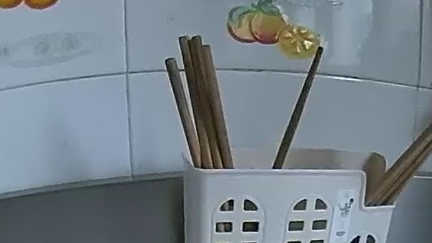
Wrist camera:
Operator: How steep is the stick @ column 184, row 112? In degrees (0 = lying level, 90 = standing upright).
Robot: 65 degrees
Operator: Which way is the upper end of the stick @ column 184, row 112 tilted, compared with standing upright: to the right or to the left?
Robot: Left
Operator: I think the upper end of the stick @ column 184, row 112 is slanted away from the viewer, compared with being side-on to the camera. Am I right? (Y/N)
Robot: N
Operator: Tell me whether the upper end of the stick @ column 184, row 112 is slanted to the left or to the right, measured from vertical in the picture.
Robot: Left
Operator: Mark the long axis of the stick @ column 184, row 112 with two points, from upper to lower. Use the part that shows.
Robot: column 169, row 57 and column 198, row 167
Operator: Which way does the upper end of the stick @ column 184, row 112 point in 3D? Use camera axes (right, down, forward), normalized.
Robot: x=-0.17, y=-0.85, z=-0.50
